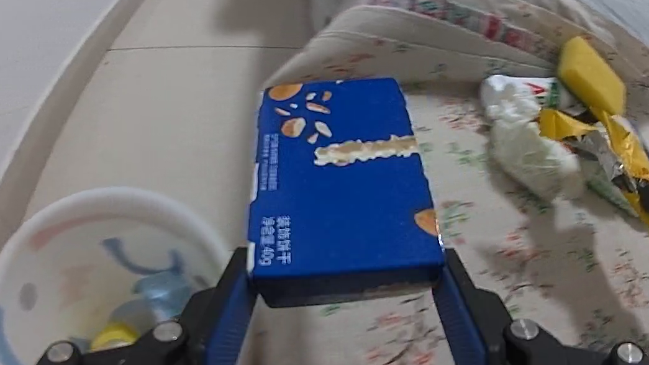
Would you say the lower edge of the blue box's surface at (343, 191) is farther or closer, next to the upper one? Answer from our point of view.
Closer.

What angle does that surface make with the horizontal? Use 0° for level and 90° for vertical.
9°.

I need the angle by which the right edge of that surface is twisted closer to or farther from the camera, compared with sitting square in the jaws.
0°.

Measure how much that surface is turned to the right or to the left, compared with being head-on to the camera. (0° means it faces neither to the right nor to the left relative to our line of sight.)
0°.

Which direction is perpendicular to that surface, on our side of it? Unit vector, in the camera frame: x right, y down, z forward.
x=-0.03, y=-0.62, z=-0.78

